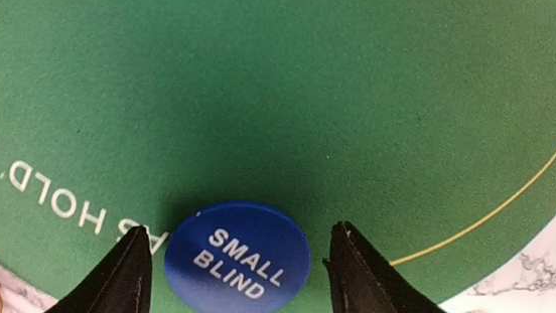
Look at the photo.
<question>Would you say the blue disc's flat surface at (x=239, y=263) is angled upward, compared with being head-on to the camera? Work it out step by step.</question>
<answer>Normal (right, down, forward): x=0.14, y=0.30, z=-0.94
Result: Nope.</answer>
